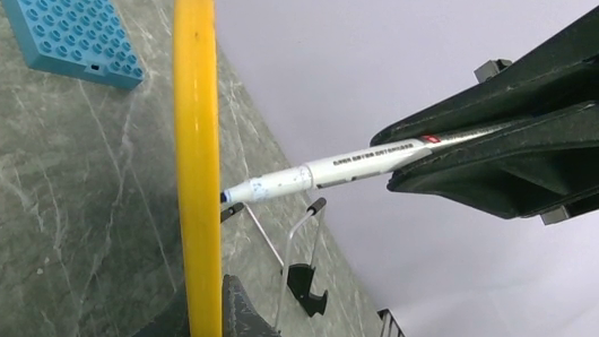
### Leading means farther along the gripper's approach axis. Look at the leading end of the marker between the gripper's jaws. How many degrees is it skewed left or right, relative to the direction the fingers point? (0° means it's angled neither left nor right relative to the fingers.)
Right by 71°.

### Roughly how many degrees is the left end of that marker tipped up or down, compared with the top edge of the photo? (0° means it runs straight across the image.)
Down by 15°.

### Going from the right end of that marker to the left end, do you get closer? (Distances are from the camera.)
Yes.

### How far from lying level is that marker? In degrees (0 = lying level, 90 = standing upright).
48°.

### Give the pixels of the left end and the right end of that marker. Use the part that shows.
<220, 201> and <526, 120>

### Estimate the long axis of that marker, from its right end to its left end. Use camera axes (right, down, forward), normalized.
[-0.91, 0.23, -0.35]

